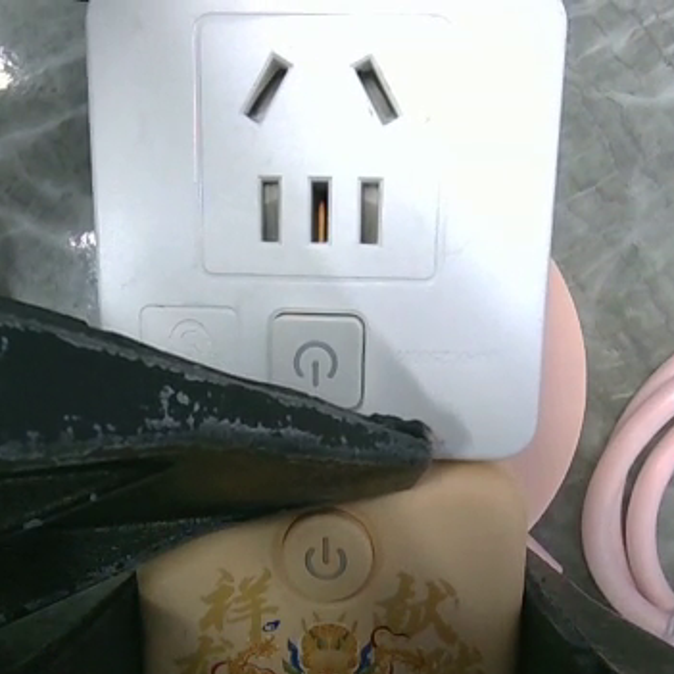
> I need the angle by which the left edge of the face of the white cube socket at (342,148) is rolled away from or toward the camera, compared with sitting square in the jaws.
1° away
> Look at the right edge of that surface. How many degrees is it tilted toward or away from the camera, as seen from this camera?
3° toward
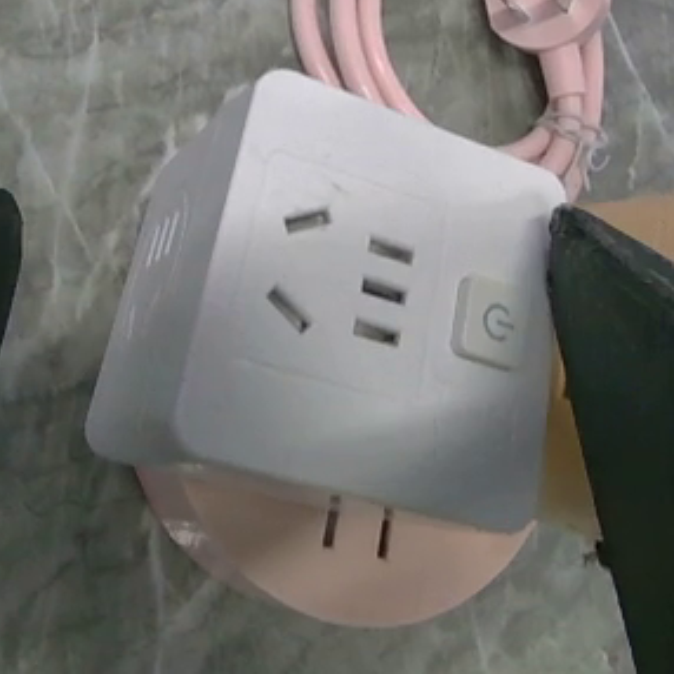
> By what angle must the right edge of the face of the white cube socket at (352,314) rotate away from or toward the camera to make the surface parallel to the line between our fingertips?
turn it 24° toward the camera
